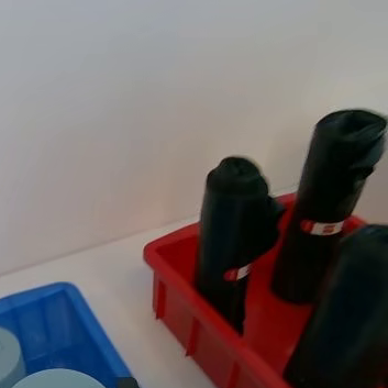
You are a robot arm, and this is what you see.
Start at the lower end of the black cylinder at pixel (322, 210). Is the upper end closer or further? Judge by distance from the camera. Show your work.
Ends: upper (360, 110); lower (287, 300)
Axis, lower to upper (right, down, forward): (0.08, -0.82, -0.57)
Result: Closer.
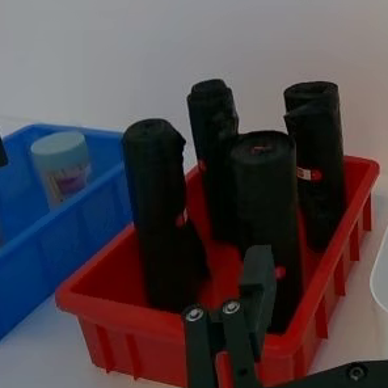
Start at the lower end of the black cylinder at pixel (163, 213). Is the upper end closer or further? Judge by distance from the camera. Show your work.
Ends: upper (146, 119); lower (182, 311)
Axis, lower to upper (right, down, forward): (-0.14, -0.83, -0.54)
Result: Closer.
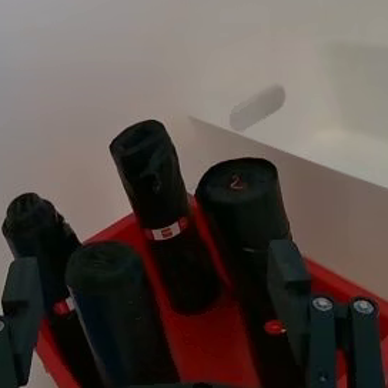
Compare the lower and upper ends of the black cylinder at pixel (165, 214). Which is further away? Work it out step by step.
Ends: lower (203, 309); upper (130, 126)
Axis, upper to lower (right, down, forward): (0.28, 0.78, 0.56)
Result: Lower.
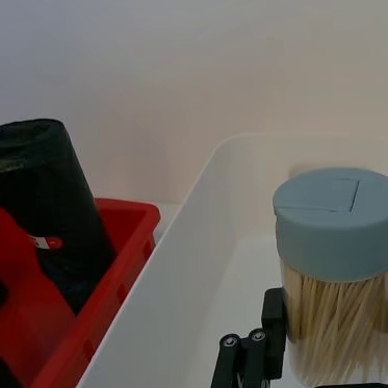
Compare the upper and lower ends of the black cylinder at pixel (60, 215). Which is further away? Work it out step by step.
Ends: lower (91, 306); upper (28, 120)
Axis, upper to lower (right, down, forward): (0.11, 0.83, 0.54)
Result: Lower.
